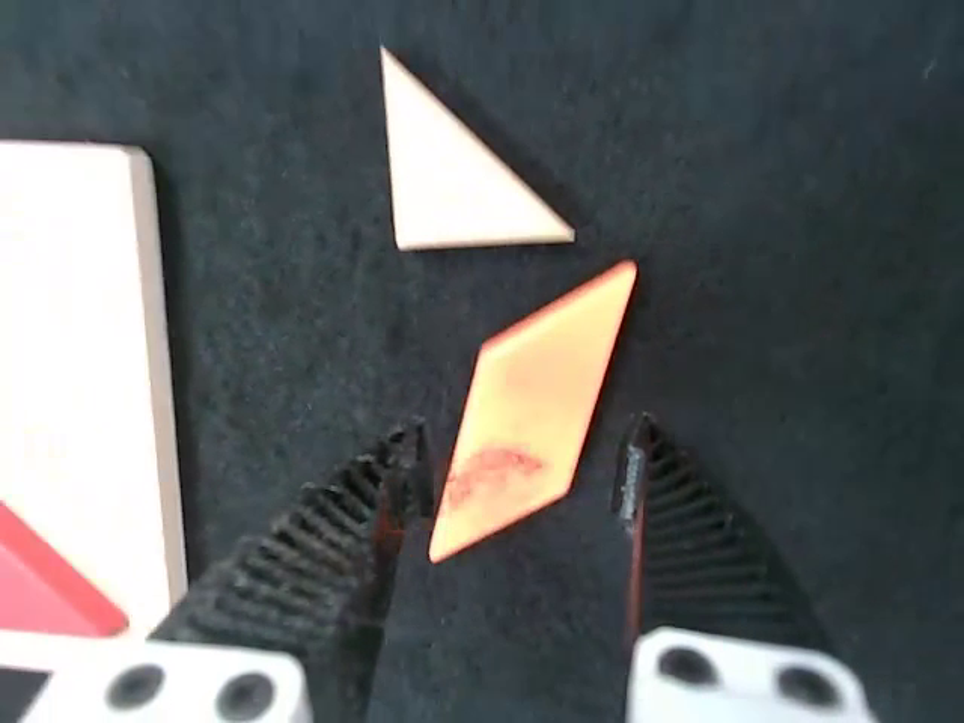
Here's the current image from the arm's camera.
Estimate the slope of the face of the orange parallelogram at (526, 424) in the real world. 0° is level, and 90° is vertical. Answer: 1 degree
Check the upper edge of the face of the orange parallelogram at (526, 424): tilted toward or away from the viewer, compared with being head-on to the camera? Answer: Toward
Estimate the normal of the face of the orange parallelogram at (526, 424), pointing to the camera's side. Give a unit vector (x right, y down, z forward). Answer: [-0.04, 0.23, -0.97]
